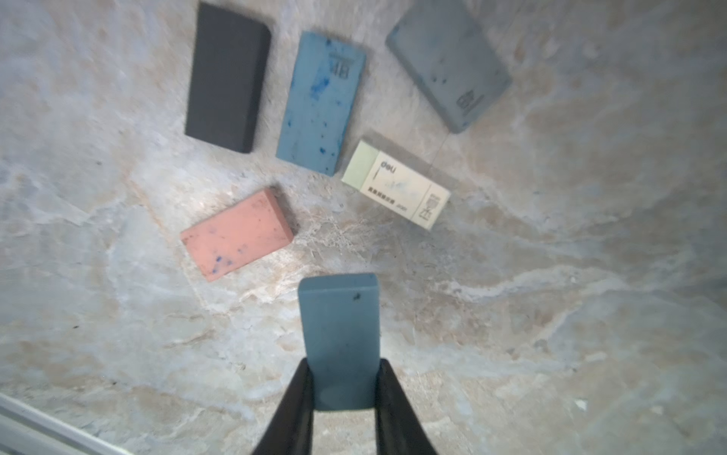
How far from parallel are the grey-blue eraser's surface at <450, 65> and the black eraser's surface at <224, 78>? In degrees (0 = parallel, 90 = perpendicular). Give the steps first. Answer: Normal (right, down, forward): x=0.03, y=0.26, z=-0.97
Other normal: x=0.06, y=0.27, z=-0.96
Result: 2°.
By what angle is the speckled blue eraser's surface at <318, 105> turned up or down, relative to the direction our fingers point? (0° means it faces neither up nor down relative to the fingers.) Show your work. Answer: Normal (right, down, forward): x=0.02, y=0.26, z=-0.97
Fingers: x=-0.05, y=-0.45, z=0.89
Result: Up by 12°.
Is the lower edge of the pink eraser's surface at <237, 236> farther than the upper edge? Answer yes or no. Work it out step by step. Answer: Normal (right, down, forward): x=0.04, y=0.27, z=-0.96
Result: Yes.
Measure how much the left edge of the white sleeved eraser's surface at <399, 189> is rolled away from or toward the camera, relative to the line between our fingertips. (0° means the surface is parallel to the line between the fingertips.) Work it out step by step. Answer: Normal (right, down, forward): x=0.01, y=0.28, z=-0.96
Line between the fingertips: x=1.00, y=0.01, z=0.06
Result: Away by 3°.
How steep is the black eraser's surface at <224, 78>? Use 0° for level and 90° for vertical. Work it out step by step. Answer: Normal (right, down, forward): x=0.06, y=0.27, z=-0.96
Up: x=0.04, y=0.27, z=-0.96
Result: 1°.
